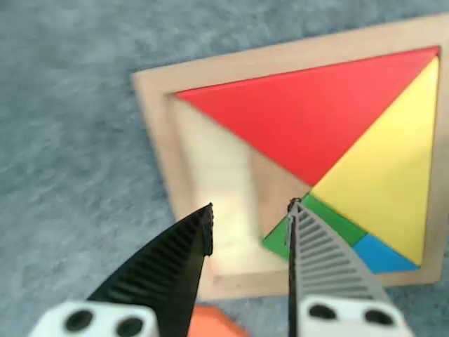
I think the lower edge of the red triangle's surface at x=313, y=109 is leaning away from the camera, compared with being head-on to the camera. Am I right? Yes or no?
Yes
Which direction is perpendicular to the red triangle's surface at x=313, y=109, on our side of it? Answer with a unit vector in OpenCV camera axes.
[-0.06, 0.43, -0.90]
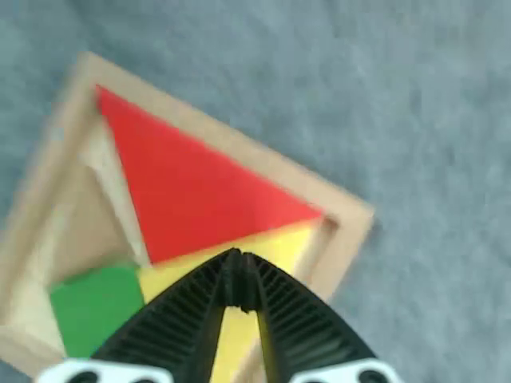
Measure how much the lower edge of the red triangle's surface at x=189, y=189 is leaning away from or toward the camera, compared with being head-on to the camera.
Away by 1 deg
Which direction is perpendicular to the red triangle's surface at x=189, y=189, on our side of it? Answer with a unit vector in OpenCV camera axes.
[-0.09, 0.02, -1.00]
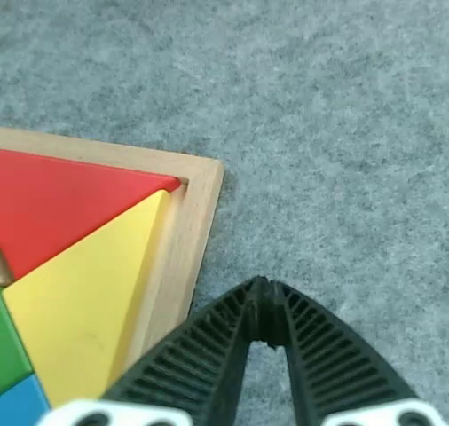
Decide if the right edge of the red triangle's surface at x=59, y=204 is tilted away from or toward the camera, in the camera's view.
Toward
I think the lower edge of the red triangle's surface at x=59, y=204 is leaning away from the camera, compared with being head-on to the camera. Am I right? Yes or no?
No
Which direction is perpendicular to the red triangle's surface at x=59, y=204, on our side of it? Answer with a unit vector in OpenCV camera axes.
[-0.24, -0.29, -0.93]
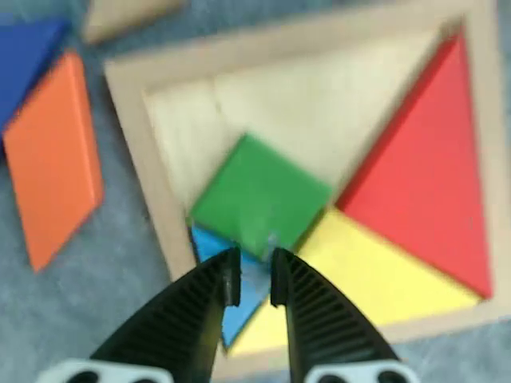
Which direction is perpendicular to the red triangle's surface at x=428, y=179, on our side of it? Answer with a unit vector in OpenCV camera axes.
[0.02, 0.20, -0.98]
